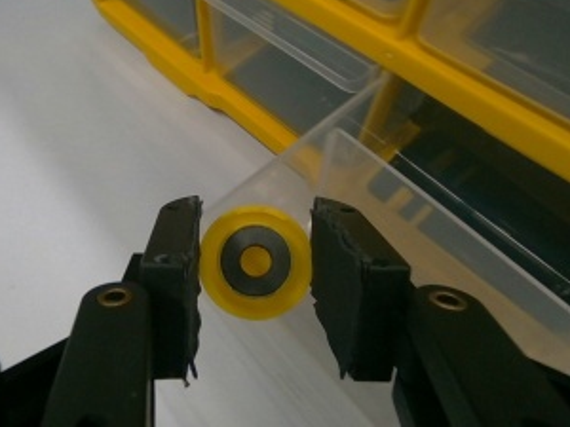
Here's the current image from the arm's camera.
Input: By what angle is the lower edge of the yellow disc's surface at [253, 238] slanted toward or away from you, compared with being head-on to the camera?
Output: 4 deg away
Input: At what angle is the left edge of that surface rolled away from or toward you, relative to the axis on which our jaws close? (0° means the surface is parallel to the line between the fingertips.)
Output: 0 deg
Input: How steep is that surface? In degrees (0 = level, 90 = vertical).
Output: 29 deg
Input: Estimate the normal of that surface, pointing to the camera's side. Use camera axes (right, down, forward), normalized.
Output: (0.18, 0.01, -0.98)
